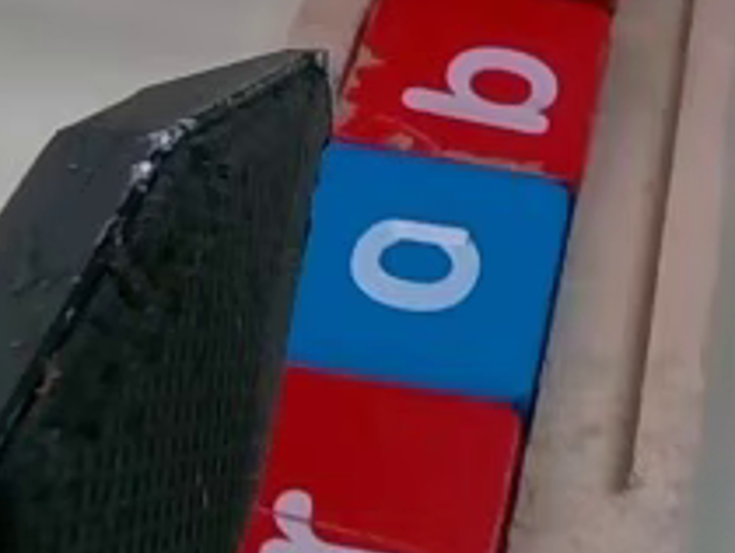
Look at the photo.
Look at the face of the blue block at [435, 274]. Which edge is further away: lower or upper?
Upper.
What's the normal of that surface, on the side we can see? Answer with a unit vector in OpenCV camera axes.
(-0.01, -0.58, -0.82)
